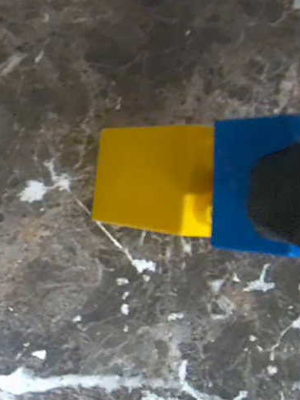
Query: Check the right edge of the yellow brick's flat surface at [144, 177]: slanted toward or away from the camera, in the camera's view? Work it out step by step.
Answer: Normal (right, down, forward): (-0.72, -0.04, -0.69)
Result: Toward.
